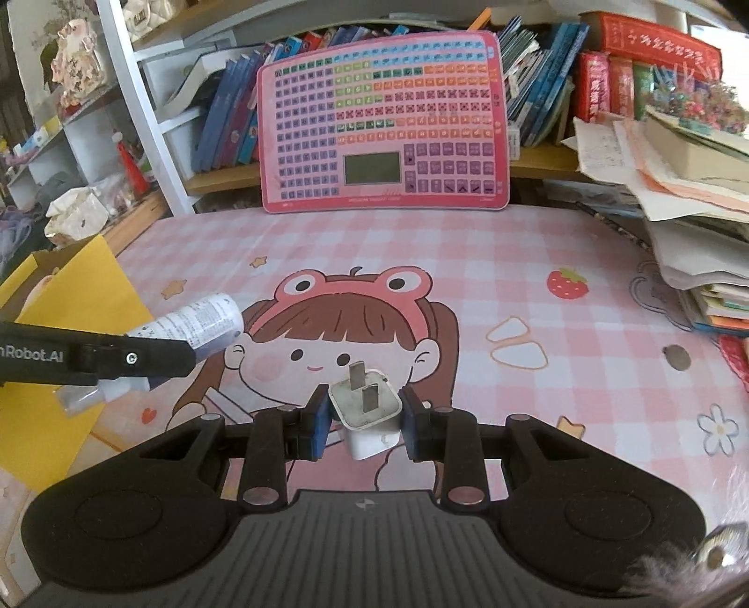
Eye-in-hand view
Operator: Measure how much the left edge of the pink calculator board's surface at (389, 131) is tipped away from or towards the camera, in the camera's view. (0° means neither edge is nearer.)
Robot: Away from the camera by 15 degrees.
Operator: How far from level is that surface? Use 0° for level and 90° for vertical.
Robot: 66 degrees.
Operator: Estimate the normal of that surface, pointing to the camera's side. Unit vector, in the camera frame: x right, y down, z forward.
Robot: x=-0.31, y=0.32, z=-0.90
